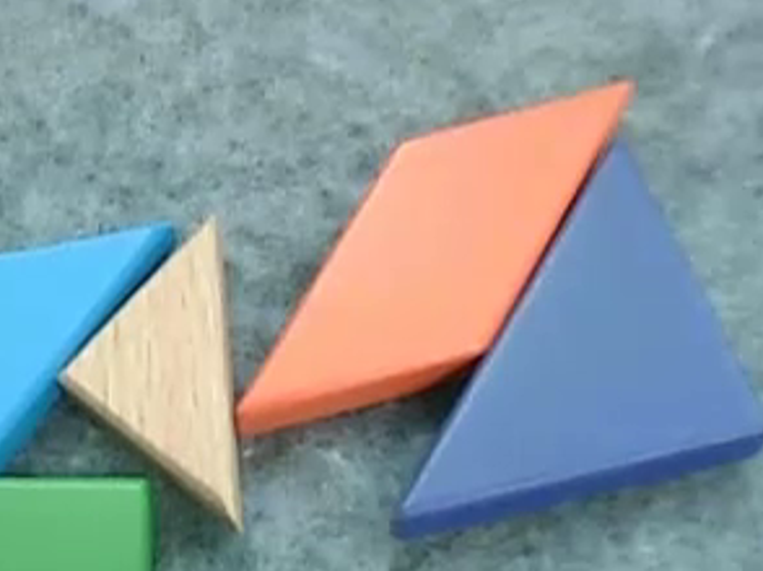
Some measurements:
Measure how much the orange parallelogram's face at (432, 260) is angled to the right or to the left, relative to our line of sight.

5° right.

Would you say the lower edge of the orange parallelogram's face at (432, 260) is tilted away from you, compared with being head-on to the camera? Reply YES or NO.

NO

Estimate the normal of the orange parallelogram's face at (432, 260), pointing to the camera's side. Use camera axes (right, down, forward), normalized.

(0.05, -0.47, -0.88)

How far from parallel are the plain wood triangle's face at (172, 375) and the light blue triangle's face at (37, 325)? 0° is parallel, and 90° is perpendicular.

4°.

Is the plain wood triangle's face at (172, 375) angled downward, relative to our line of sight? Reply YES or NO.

NO

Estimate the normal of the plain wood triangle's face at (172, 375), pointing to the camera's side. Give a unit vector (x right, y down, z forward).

(0.01, -0.48, -0.88)

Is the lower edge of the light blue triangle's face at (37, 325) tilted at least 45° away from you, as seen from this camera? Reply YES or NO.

NO

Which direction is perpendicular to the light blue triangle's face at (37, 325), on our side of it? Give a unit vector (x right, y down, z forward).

(0.09, -0.46, -0.88)

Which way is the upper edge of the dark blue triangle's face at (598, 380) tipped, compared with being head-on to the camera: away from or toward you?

Away.

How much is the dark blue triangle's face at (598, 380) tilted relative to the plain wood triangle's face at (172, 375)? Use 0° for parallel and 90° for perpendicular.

1°.

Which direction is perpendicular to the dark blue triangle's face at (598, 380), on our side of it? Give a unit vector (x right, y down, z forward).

(0.03, -0.48, -0.88)

